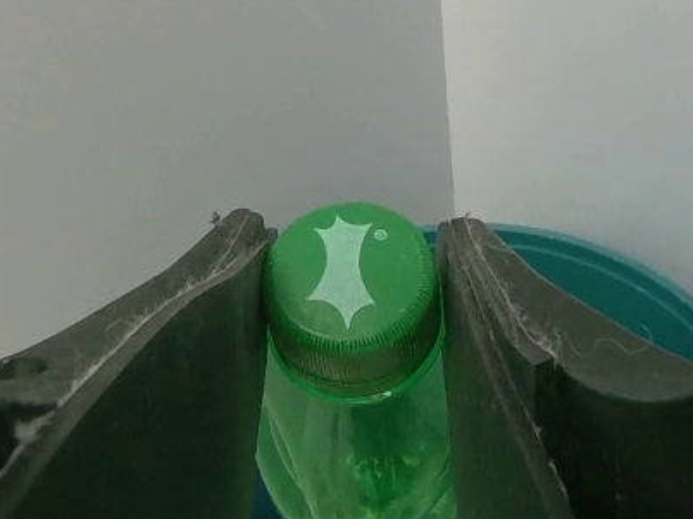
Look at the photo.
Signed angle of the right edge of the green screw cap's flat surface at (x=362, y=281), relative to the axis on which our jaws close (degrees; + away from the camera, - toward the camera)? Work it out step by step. Normal (right, down, forward): (-0.03, -0.40, -0.92)
Line between the fingertips: (1.00, 0.00, -0.03)
Result: -1
